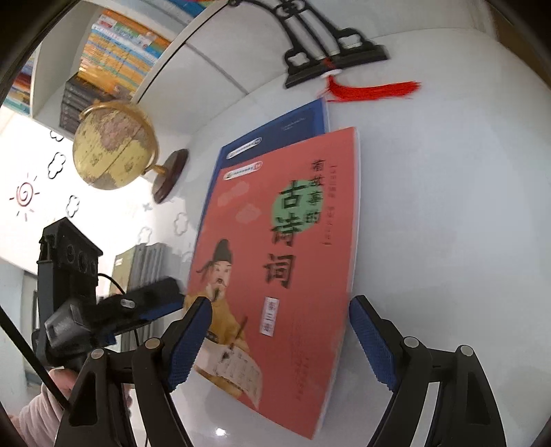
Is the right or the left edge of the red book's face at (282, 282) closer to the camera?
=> Right.
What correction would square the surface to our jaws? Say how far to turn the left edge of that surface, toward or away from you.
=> Turn it 36 degrees toward me.
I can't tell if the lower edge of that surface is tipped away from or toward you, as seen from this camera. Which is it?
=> Toward.
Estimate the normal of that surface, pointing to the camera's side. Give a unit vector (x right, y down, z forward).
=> x=-0.60, y=-0.36, z=-0.71
